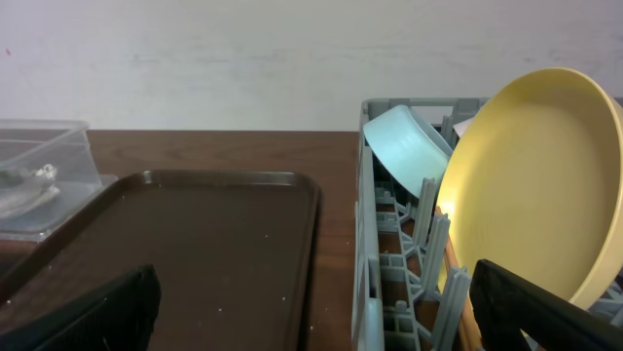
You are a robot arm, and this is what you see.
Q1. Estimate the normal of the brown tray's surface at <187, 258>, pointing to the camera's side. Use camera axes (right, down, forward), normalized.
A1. (-0.04, -0.86, -0.51)

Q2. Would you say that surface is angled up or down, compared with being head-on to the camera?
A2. Up.

